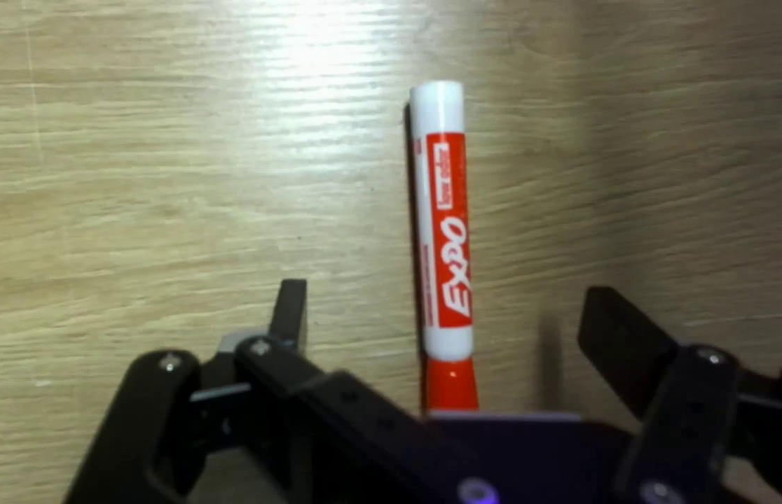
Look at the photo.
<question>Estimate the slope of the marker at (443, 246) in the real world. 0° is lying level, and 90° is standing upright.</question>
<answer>1 deg.</answer>
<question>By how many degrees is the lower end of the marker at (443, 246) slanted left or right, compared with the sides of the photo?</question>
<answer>Right by 2 deg.</answer>
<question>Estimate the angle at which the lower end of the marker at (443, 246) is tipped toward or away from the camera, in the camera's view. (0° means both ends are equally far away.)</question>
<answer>Away by 2 deg.</answer>
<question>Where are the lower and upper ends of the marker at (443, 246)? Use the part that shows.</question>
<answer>(451, 410) and (436, 80)</answer>
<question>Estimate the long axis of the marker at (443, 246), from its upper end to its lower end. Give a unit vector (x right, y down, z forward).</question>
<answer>(0.05, 1.00, 0.03)</answer>
